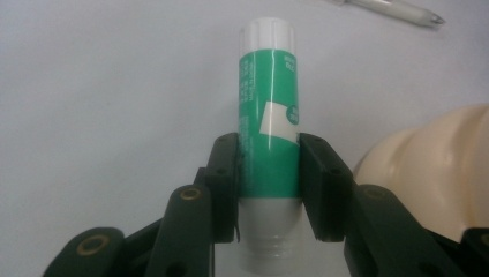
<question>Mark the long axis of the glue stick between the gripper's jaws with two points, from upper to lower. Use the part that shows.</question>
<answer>x=264, y=17 and x=270, y=274</answer>
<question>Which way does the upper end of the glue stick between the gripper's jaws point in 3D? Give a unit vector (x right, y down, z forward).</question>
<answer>x=-0.01, y=-0.99, z=0.14</answer>
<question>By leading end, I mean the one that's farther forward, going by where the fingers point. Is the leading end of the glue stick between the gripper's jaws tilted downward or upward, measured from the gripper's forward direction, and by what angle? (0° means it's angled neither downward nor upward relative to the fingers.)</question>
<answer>up by 65°</answer>
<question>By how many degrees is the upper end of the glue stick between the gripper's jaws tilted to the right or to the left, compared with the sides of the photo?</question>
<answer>left by 1°</answer>
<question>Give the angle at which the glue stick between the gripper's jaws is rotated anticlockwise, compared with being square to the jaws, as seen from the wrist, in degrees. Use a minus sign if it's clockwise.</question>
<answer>1</answer>
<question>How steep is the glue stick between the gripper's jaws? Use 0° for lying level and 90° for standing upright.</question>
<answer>8°</answer>
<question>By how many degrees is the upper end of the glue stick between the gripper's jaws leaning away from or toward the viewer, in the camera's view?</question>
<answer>away by 8°</answer>
